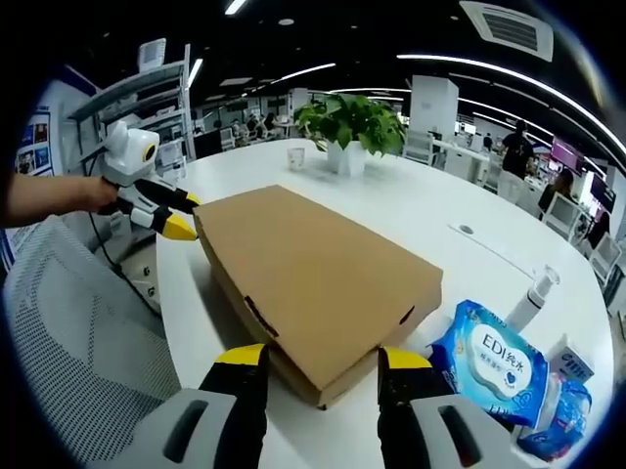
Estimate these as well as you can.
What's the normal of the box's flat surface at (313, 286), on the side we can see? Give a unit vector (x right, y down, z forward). x=0.02, y=-0.85, z=-0.52
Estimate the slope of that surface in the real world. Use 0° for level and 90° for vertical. 3°
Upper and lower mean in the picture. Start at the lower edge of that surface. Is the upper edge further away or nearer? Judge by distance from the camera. further away
